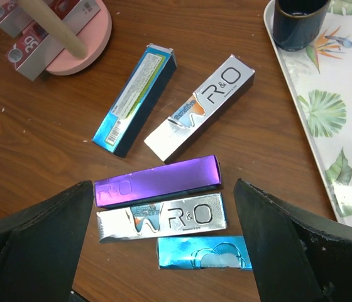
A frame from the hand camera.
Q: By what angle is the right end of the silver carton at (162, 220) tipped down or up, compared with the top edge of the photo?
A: up by 8°
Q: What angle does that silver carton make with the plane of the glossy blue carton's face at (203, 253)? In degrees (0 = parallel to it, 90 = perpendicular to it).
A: 1°
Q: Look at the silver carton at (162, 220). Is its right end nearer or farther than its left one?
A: nearer
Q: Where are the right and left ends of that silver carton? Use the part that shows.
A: (224, 210) and (98, 229)
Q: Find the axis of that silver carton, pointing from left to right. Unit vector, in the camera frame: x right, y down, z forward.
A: [0.96, -0.21, -0.20]
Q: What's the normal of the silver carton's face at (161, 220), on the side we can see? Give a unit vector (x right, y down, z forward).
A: [-0.24, -0.24, -0.94]
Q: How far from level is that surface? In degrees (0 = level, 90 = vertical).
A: 0°
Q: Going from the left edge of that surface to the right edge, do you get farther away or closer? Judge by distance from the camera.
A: closer
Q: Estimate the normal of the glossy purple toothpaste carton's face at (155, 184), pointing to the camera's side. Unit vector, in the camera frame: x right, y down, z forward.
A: [-0.25, -0.22, -0.94]
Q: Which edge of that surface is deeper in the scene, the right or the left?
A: left
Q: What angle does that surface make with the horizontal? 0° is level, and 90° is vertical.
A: 1°
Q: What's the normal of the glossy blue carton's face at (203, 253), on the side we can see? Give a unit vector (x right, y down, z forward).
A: [-0.23, -0.25, -0.94]
